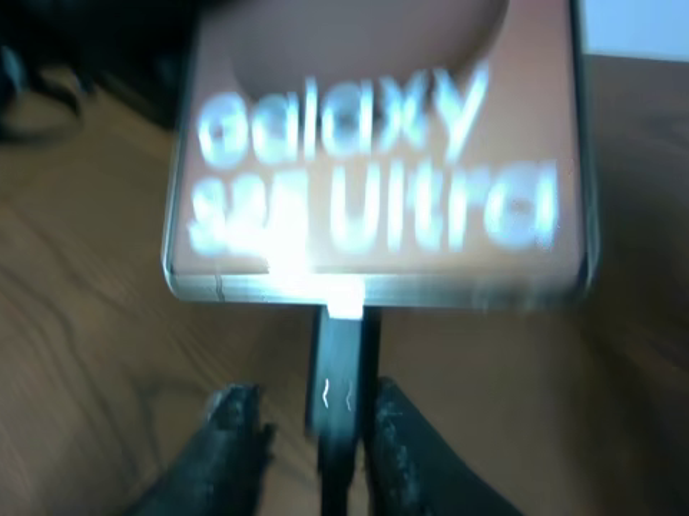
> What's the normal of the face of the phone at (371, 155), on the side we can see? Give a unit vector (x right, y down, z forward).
[-0.27, -0.18, -0.95]
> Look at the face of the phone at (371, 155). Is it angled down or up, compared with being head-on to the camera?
up
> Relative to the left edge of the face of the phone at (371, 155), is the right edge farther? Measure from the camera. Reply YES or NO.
NO
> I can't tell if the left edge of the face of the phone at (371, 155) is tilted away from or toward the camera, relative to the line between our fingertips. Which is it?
away
